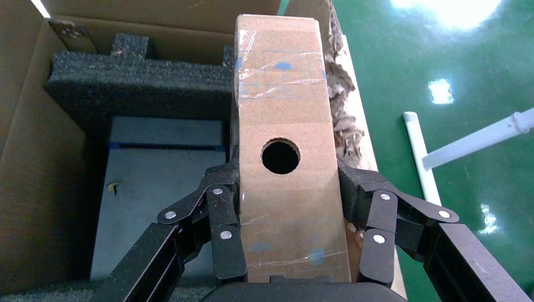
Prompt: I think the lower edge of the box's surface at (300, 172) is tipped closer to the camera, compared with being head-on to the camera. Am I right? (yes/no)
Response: yes

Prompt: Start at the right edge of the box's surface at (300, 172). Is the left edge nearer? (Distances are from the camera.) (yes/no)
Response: yes

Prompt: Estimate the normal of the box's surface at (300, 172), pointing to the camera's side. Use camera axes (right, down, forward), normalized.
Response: (0.08, -0.30, -0.95)

